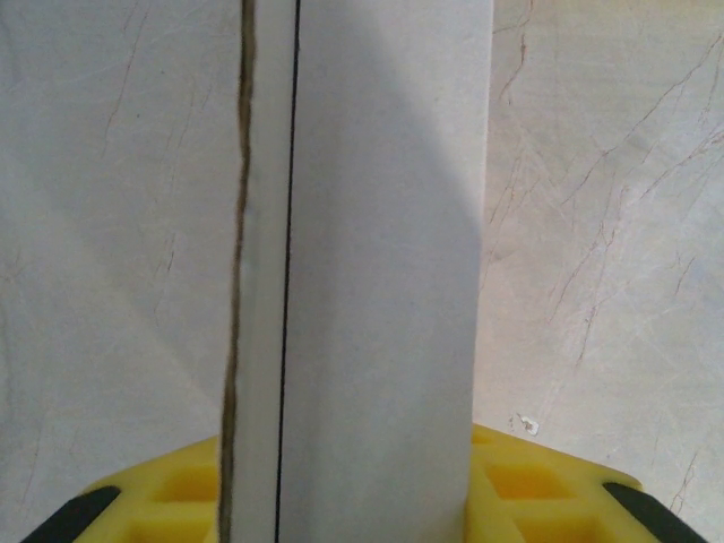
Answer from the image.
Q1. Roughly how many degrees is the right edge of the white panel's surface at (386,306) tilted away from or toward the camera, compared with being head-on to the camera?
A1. 5 degrees away

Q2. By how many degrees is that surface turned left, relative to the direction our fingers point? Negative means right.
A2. -1

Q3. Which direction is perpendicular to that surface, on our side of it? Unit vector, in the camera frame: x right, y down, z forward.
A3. (0.03, 0.00, -1.00)

